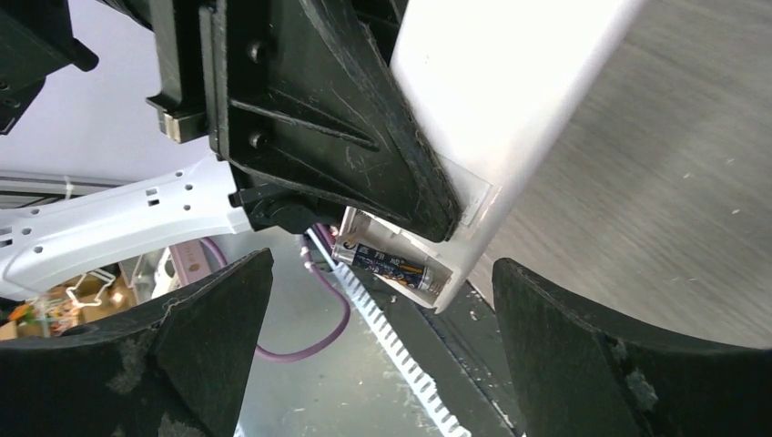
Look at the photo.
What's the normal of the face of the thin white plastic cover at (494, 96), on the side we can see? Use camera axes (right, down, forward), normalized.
x=-0.49, y=0.45, z=-0.75
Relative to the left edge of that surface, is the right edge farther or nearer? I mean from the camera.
nearer
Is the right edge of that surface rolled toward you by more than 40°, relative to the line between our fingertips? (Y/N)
N
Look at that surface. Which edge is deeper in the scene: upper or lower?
lower
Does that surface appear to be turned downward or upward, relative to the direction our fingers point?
up
